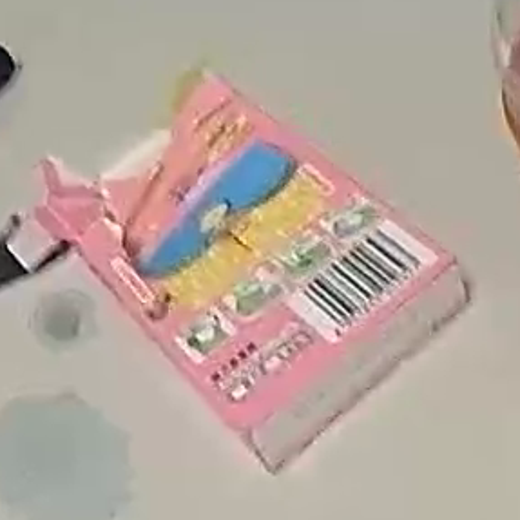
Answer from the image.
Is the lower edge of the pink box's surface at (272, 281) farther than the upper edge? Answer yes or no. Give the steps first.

Normal (right, down, forward): [-0.32, -0.68, -0.66]
Result: no

